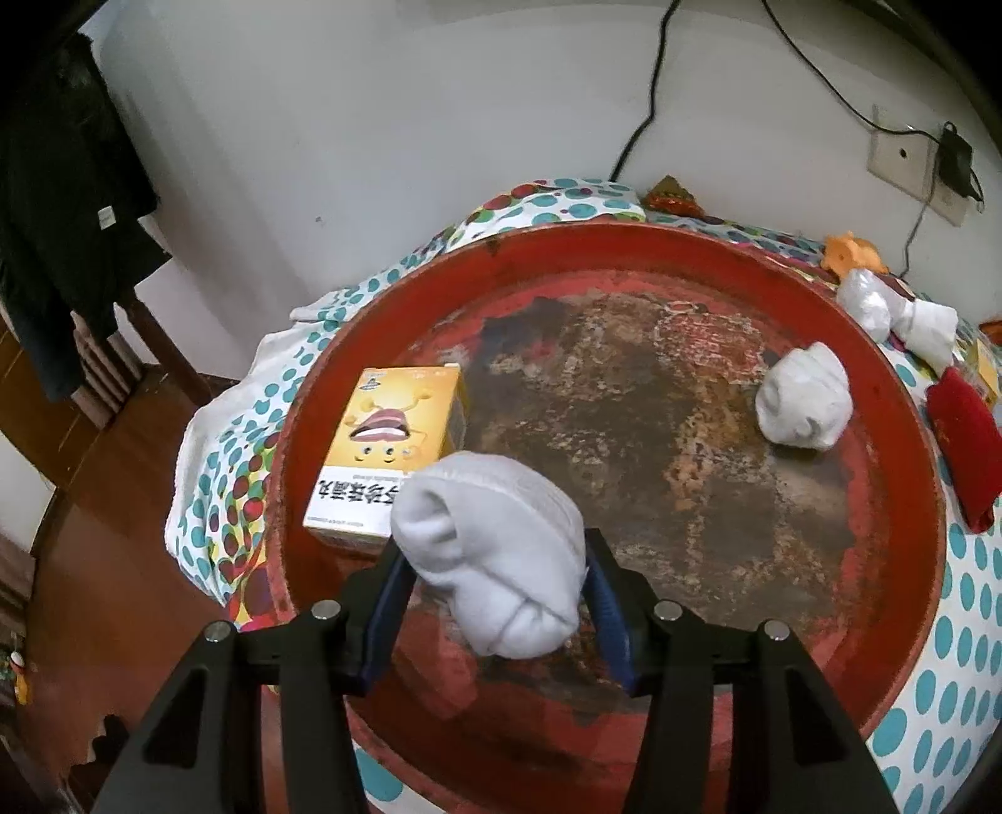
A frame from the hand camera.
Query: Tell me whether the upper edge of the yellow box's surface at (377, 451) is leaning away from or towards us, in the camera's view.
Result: away
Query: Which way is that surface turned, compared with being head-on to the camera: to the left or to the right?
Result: left
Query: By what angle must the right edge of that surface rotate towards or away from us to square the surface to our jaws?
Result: turn it 7 degrees away from us
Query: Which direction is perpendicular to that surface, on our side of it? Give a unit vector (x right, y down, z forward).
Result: x=-0.09, y=-0.65, z=-0.75
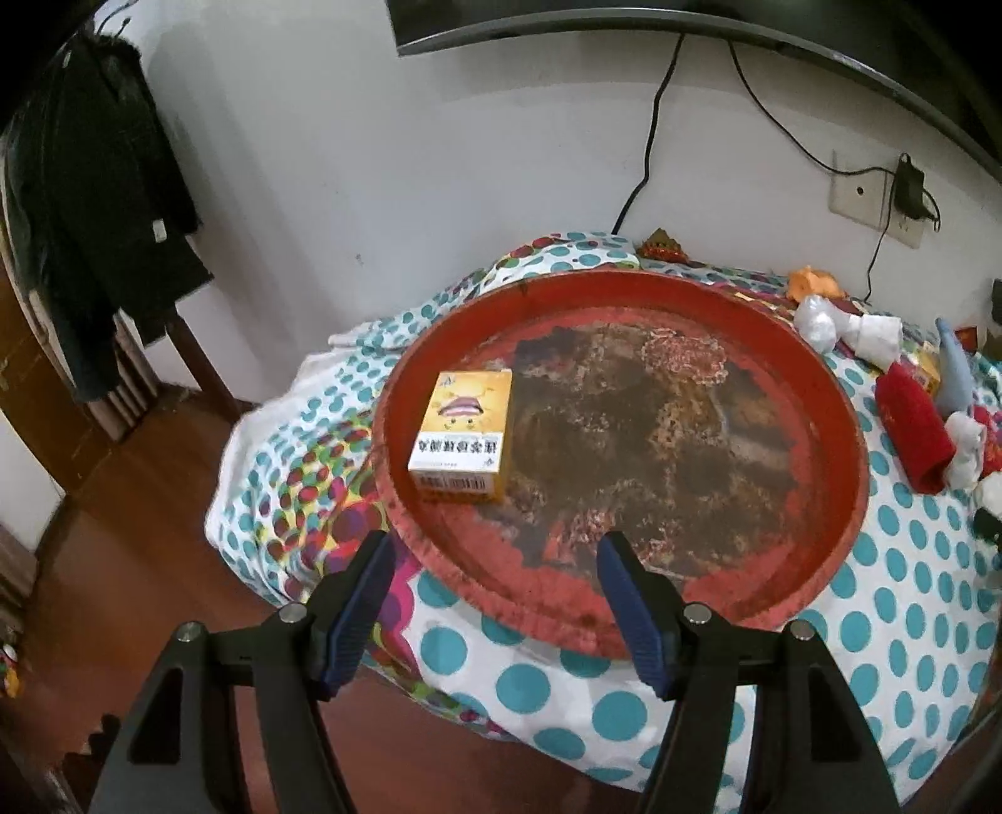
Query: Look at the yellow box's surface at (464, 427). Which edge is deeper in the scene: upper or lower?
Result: upper
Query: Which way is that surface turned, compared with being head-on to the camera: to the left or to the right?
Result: left
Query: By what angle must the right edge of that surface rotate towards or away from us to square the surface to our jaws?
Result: turn it 7 degrees away from us
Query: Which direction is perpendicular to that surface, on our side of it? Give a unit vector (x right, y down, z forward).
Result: x=-0.09, y=-0.73, z=-0.67
